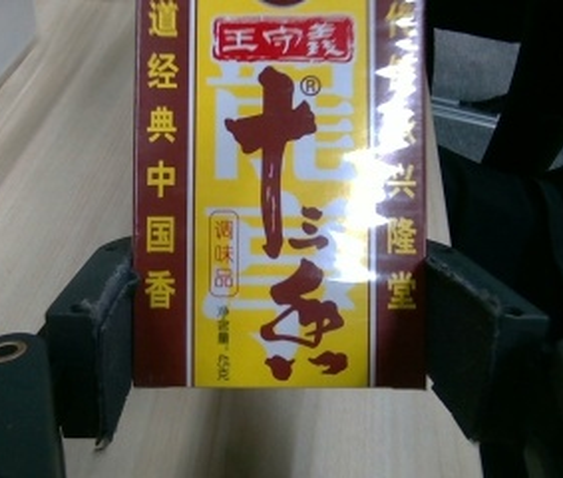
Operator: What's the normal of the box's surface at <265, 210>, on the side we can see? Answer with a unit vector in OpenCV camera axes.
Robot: (0.07, 0.00, -1.00)
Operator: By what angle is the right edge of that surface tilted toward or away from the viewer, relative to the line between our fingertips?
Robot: 2 deg toward the viewer.
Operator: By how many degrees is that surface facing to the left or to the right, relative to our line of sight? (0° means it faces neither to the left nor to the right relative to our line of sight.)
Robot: 2 deg to the right.
